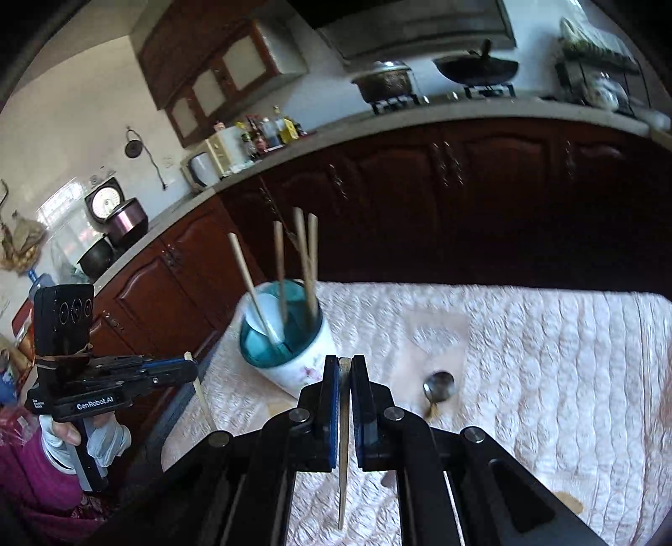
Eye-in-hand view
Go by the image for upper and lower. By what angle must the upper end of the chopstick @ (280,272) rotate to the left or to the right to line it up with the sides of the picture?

Turn it 4° right.

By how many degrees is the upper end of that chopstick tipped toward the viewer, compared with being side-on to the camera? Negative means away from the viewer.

6

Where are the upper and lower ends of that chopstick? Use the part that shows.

(278,220) and (284,323)

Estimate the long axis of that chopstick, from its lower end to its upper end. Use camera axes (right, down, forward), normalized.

(-0.04, -0.99, -0.11)

